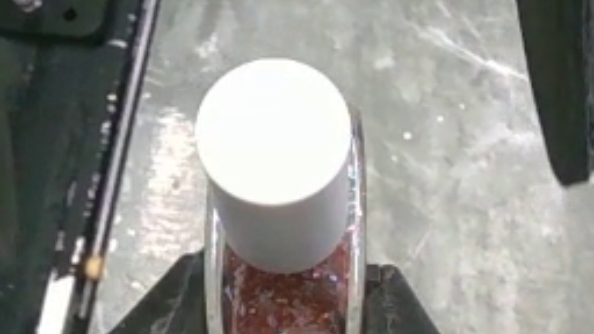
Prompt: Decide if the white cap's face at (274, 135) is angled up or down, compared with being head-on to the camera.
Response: up

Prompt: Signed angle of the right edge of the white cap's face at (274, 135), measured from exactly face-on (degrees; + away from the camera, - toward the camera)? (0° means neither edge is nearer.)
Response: -4

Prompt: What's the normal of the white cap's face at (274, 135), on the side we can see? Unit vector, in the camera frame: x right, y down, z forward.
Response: [-0.05, -0.27, -0.96]

